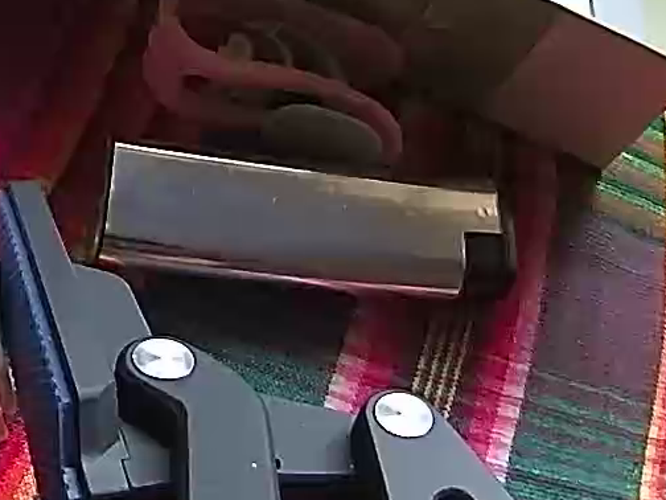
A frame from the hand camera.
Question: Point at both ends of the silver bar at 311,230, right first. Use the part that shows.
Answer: 514,258 and 105,194

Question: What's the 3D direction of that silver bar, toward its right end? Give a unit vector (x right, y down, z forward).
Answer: [0.92, 0.16, 0.36]

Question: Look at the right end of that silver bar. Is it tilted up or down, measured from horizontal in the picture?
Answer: Down.

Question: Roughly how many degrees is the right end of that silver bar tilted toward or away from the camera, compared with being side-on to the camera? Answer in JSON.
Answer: {"direction": "away", "degrees": 20}

